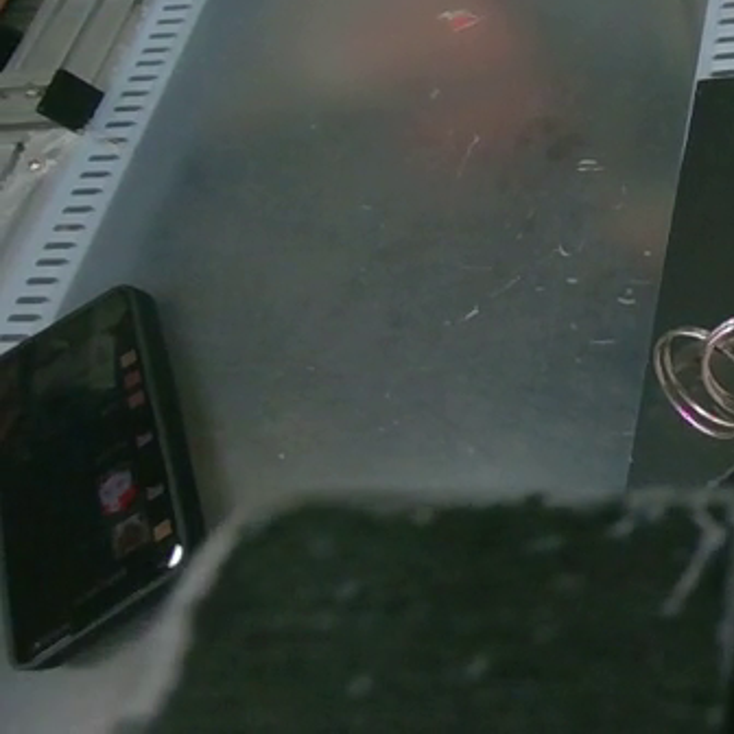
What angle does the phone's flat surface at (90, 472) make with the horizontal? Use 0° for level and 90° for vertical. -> 0 degrees.
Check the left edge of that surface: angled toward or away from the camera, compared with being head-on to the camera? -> Away.
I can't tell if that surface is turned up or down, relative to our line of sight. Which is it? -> Up.
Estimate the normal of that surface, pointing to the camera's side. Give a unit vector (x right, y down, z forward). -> (-0.59, -0.33, -0.74)
